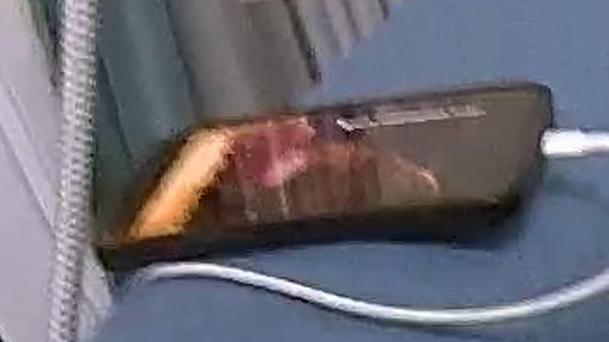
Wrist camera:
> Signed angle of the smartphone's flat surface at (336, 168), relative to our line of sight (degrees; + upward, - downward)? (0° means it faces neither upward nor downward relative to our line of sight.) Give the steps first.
Normal (right, down, forward): [-0.28, -0.83, -0.49]
Result: 59
